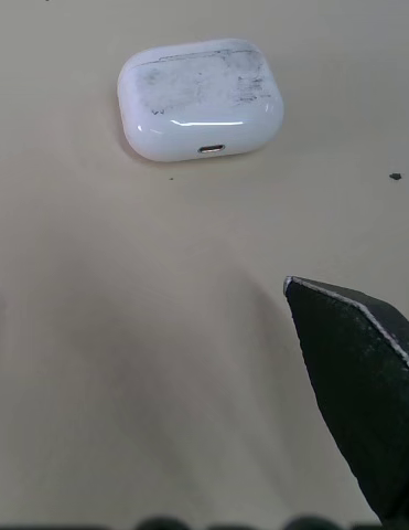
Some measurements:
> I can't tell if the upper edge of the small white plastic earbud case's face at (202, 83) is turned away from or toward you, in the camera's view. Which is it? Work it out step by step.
Normal (right, down, forward): [0.12, -0.40, -0.91]
Result: away
